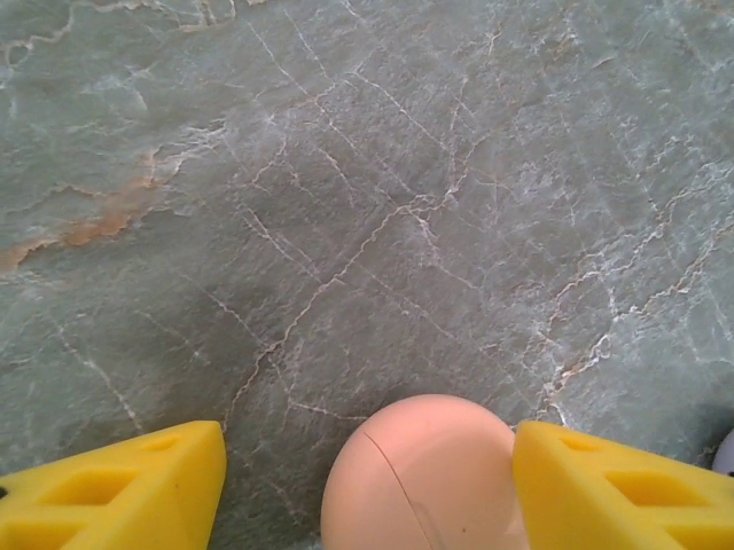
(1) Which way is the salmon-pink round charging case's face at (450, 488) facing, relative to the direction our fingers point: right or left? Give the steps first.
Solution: Normal (right, down, forward): [0.36, -0.17, -0.92]
Fingers: [0.00, -0.43, 0.90]
Result: right
